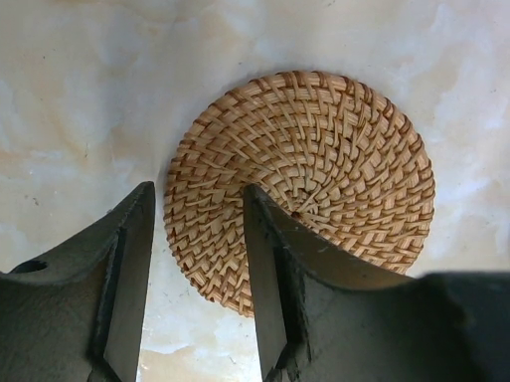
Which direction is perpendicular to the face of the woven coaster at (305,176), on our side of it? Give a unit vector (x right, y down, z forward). (0.10, 0.33, -0.94)
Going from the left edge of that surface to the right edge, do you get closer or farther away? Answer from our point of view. farther away
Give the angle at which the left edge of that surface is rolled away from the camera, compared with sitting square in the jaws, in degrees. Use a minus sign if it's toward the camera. 1
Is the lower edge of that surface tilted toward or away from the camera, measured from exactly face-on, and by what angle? 18° away from the camera
